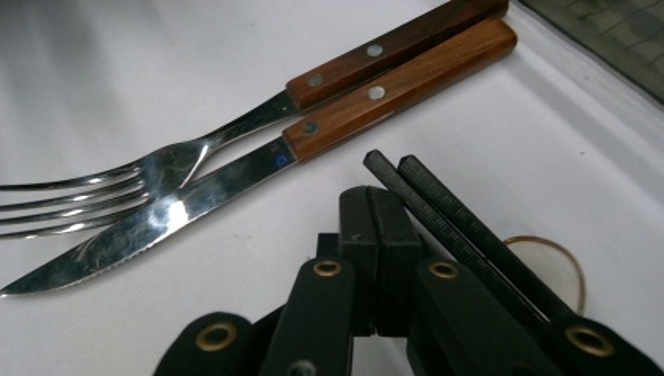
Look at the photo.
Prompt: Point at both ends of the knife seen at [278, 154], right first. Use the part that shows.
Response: [512, 28] and [6, 302]

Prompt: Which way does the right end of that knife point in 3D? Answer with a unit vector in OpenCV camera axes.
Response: (0.87, -0.49, 0.09)

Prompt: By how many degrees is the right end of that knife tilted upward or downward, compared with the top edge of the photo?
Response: Up by 28 deg.

